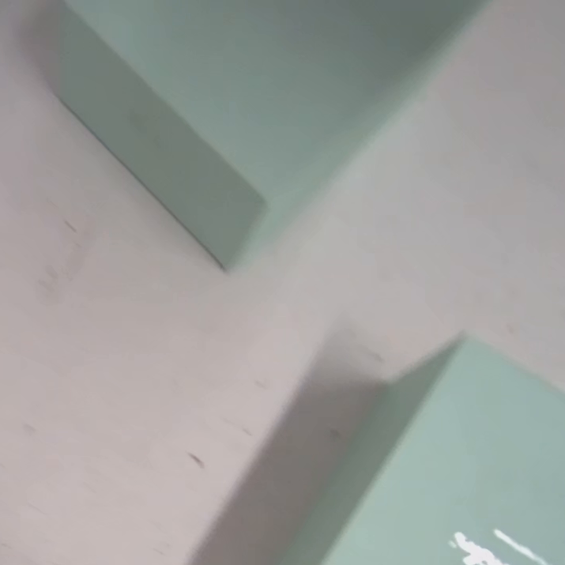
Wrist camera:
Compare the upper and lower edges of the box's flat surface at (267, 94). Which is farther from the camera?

upper

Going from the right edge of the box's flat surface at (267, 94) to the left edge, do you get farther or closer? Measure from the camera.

closer

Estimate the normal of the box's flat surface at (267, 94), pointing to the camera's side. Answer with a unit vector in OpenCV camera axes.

x=0.39, y=-0.38, z=-0.84

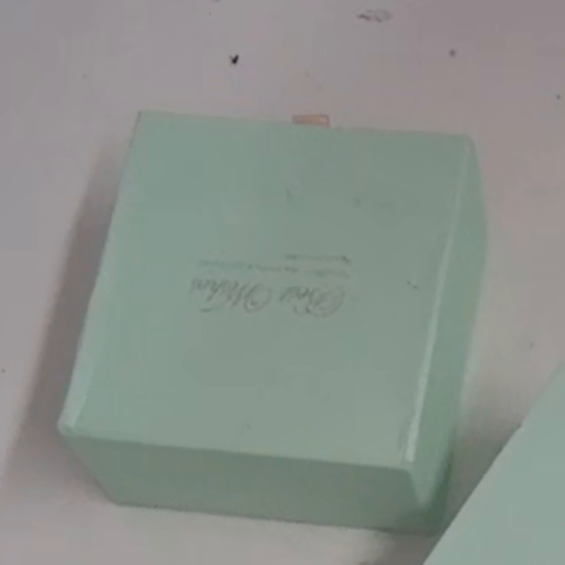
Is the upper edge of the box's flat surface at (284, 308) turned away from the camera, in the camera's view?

yes

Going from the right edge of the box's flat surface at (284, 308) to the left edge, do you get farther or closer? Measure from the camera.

farther

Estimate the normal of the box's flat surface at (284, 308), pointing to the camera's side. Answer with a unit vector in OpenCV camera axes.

x=-0.23, y=-0.54, z=-0.81

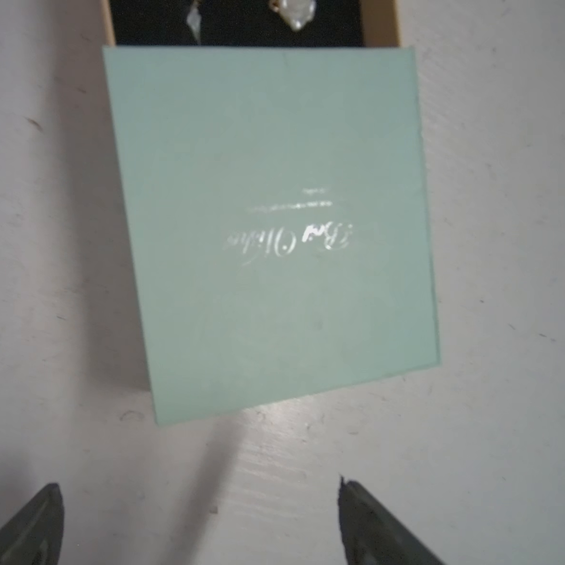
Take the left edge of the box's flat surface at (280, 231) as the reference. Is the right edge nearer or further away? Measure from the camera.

further away

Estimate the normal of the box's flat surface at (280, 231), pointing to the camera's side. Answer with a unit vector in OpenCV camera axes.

x=0.52, y=0.03, z=-0.86

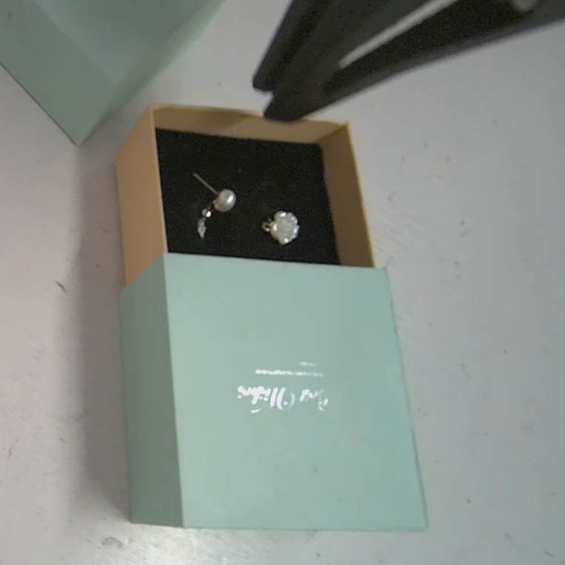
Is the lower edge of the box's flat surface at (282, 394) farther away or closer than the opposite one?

closer

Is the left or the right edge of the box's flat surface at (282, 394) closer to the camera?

left

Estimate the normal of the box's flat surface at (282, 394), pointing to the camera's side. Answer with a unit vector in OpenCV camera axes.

x=0.64, y=-0.32, z=-0.70

